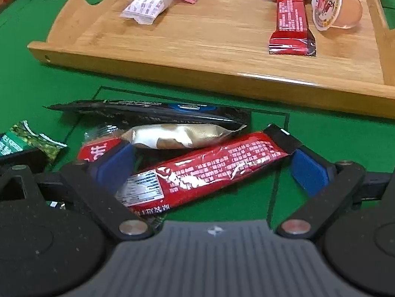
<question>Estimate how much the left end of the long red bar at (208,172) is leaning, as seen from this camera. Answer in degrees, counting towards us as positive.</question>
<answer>7</answer>
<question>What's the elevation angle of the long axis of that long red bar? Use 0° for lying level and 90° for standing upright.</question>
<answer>3 degrees</answer>
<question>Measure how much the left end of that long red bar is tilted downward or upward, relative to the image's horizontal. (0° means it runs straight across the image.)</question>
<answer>down by 22 degrees</answer>
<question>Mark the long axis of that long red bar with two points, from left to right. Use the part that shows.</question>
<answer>(119,204) and (295,133)</answer>
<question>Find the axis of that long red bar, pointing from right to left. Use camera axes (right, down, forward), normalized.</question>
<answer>(-0.92, 0.37, -0.11)</answer>
